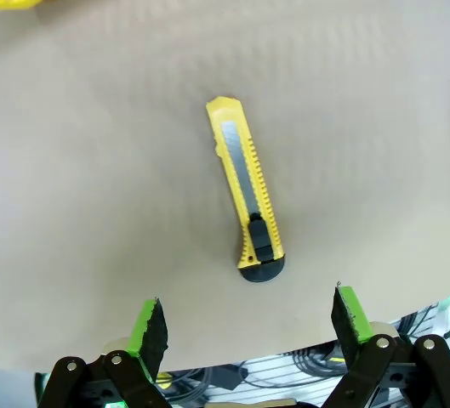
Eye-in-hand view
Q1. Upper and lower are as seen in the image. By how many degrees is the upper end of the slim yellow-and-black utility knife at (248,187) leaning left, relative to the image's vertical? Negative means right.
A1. 15

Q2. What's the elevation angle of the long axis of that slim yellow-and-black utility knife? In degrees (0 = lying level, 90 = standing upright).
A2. 3°

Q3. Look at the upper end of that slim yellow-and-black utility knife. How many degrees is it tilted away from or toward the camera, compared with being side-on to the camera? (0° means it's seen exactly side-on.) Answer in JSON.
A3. {"direction": "toward", "degrees": 18}

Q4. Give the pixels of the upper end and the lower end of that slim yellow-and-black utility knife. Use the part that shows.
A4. (222,95) and (272,279)

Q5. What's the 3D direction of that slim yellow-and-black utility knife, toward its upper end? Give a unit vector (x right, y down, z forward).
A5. (-0.27, -0.91, -0.31)

